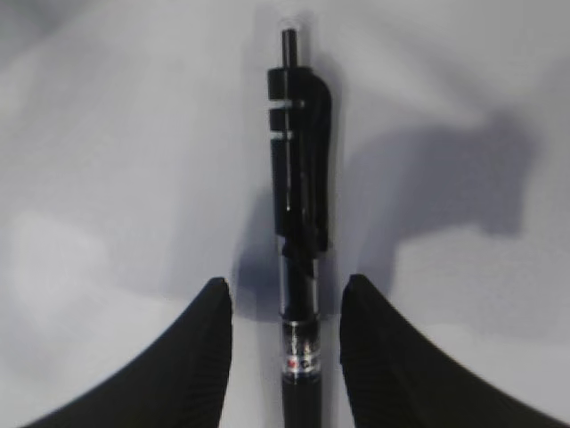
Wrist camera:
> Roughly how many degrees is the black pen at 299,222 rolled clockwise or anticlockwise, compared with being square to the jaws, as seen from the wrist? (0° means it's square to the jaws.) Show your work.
Ends: upper 298,28; lower 300,427
Axis, lower to upper (right, down, forward): (-0.01, -0.97, -0.25)
Fingers: (-0.02, -0.45, 0.89)
Result: 1 deg anticlockwise
